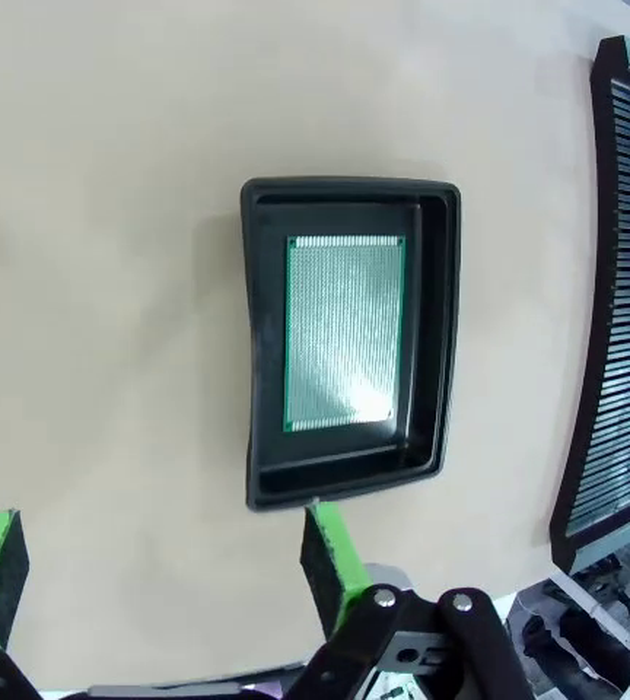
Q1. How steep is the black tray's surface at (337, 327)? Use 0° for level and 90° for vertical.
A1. 0°

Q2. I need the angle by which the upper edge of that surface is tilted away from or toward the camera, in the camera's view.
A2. Toward by 14°

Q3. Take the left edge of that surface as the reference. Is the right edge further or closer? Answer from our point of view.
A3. Further

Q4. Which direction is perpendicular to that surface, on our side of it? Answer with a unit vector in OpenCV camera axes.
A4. x=0.38, y=0.26, z=-0.89

